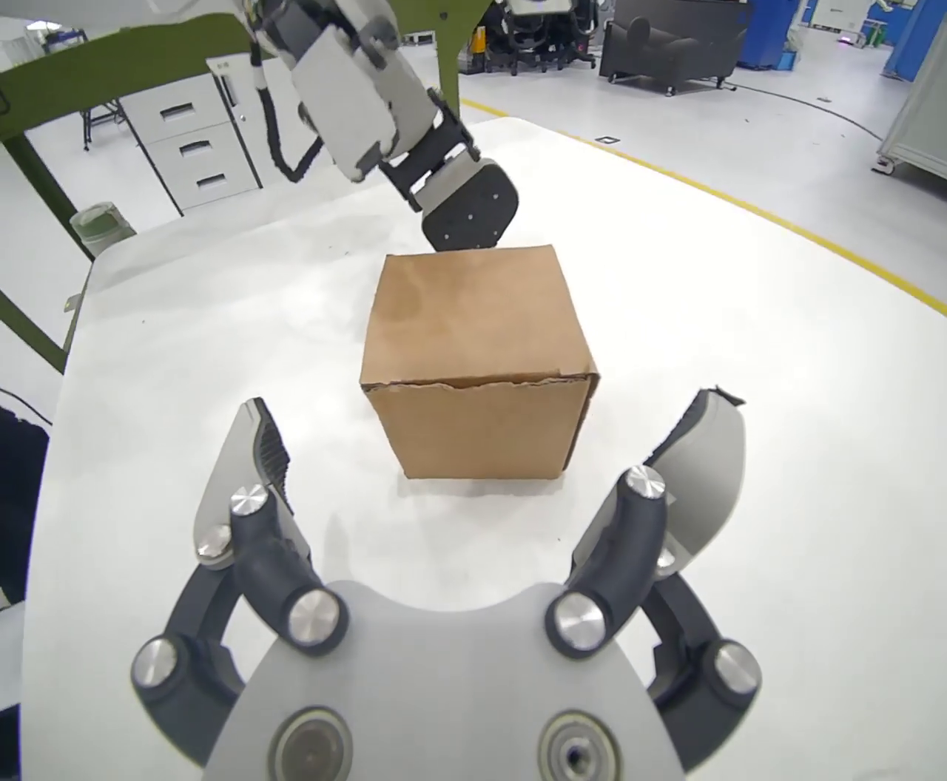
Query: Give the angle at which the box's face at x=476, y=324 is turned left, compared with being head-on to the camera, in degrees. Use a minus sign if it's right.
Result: 5
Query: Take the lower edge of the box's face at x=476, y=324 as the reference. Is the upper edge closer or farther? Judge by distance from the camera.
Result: farther
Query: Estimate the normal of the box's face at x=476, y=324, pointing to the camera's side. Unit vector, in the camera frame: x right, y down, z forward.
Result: (-0.07, -0.56, -0.83)
